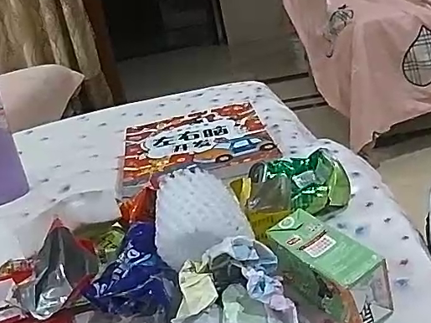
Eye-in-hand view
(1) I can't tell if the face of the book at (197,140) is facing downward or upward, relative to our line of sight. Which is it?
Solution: Up.
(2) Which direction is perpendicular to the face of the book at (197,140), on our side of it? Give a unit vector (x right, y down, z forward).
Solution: [-0.16, -0.89, -0.42]
